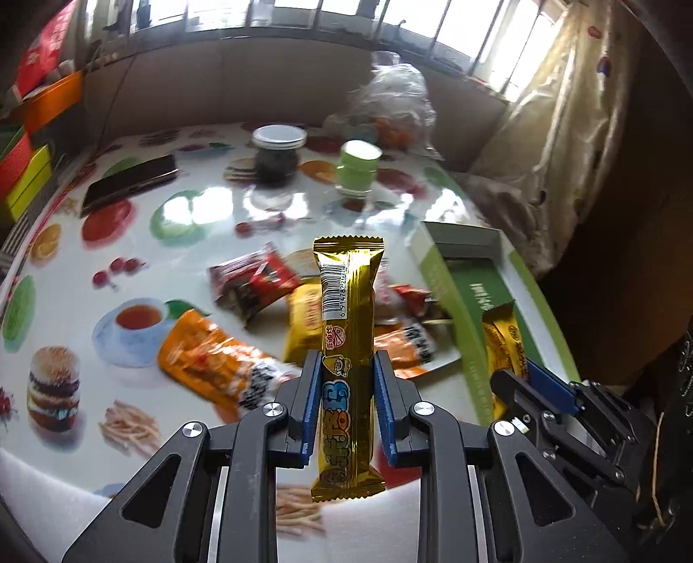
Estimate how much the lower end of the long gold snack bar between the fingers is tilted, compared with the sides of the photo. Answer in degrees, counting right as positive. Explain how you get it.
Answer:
Ends: lower x=344, y=503; upper x=346, y=235
Result: 0
